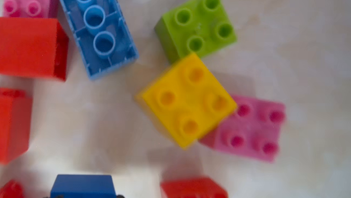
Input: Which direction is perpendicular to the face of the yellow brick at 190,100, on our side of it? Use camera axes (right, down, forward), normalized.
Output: [0.31, 0.05, -0.95]
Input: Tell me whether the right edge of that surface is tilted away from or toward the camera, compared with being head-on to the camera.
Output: away from the camera
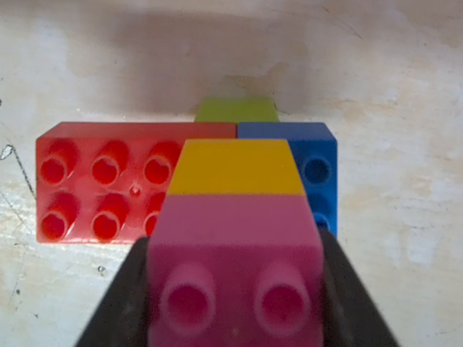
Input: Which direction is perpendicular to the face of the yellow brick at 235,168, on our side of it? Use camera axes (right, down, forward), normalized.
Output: [0.02, -0.91, -0.41]
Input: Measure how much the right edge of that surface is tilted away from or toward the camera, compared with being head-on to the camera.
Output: away from the camera by 4°
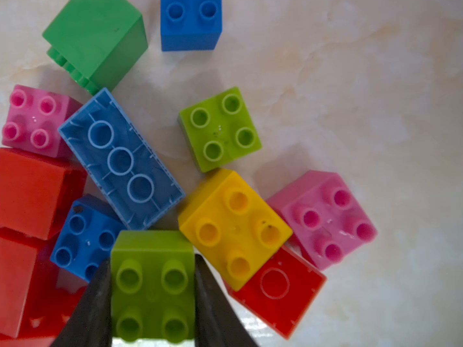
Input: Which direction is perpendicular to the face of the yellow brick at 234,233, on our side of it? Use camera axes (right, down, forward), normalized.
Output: [0.29, 0.10, -0.95]
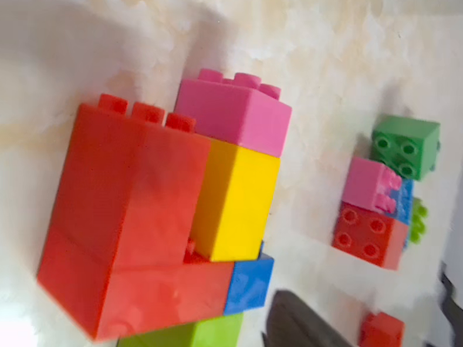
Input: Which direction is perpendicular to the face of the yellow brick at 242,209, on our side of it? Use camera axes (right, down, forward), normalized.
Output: [0.82, 0.25, -0.52]
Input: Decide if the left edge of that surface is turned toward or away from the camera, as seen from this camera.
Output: toward the camera
